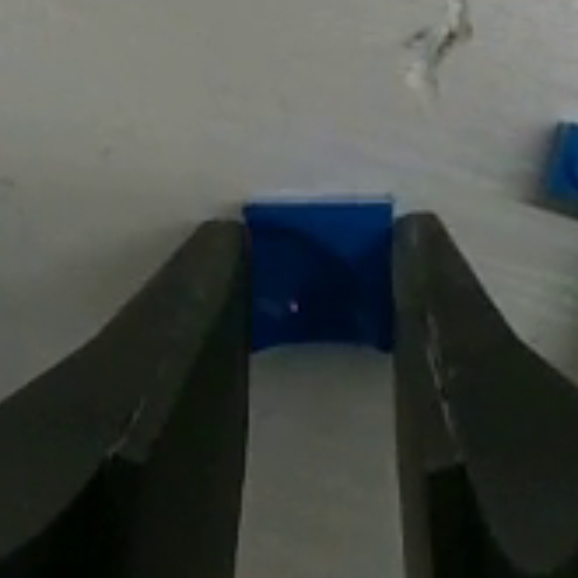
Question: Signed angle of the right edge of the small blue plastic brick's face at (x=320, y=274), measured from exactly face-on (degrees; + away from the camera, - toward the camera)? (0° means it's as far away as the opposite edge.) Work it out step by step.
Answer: Normal (right, down, forward): (-0.09, 0.17, -0.98)
Result: -4

